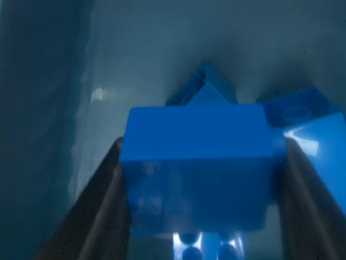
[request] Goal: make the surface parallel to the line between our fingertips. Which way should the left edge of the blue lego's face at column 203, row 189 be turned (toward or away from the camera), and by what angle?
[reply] Turn it away from the camera by 3°.
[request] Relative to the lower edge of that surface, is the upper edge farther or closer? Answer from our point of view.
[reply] Closer.
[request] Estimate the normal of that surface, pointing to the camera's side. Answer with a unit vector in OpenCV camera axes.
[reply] x=-0.02, y=0.65, z=-0.76
